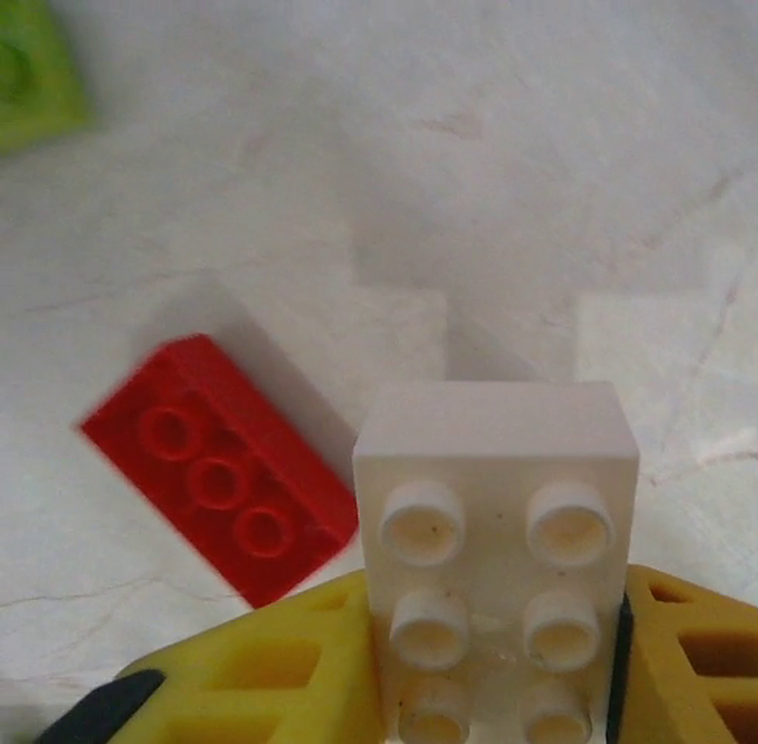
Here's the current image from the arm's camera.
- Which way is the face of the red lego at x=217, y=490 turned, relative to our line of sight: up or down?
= down
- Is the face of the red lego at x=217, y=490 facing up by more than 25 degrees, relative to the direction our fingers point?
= no
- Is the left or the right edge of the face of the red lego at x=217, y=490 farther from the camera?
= the left edge
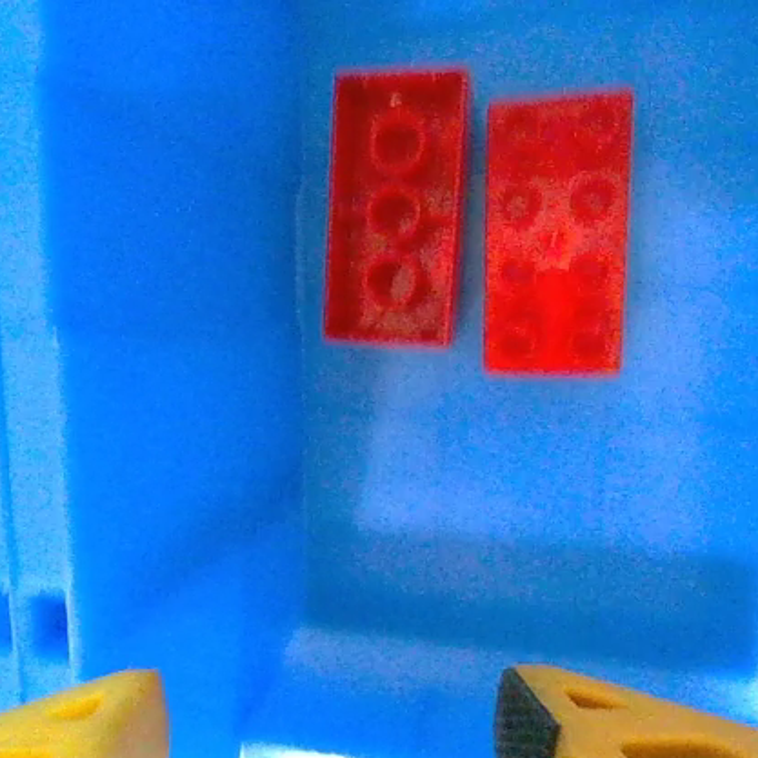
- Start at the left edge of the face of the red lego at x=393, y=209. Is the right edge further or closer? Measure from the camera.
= closer
